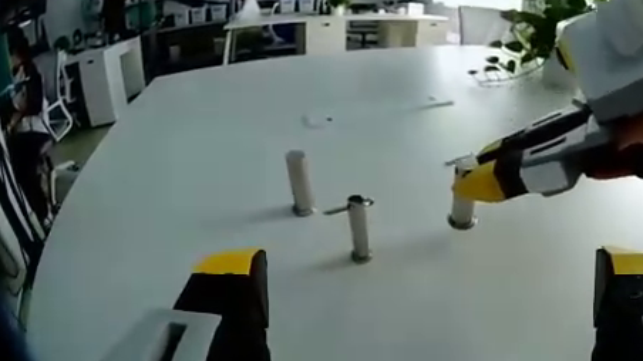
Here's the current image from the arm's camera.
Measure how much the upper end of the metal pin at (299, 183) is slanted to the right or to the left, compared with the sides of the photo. to the left by 10 degrees
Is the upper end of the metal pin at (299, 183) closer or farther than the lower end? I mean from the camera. closer
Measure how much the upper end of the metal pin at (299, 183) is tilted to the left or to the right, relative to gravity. 0 degrees
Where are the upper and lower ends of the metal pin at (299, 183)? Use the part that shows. (294, 150) and (306, 215)
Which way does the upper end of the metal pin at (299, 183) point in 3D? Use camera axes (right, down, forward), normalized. [-0.11, -0.84, -0.54]
